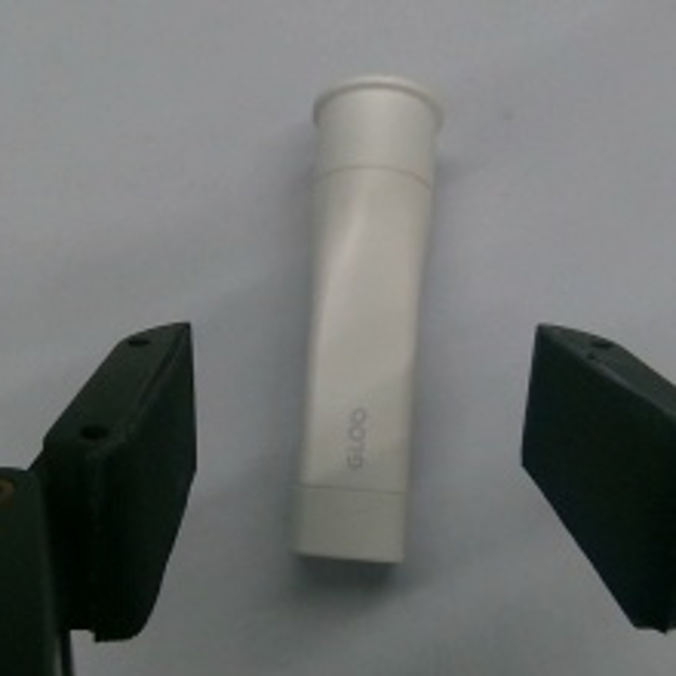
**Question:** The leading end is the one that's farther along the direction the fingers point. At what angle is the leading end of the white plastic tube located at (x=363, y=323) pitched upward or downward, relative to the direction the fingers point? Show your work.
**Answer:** Ends: upper (x=374, y=77); lower (x=352, y=557)
Axis, lower to upper (right, down, forward): x=0.05, y=-0.98, z=0.19
Fingers: x=-0.02, y=-0.27, z=0.96
Result: Up by 63°

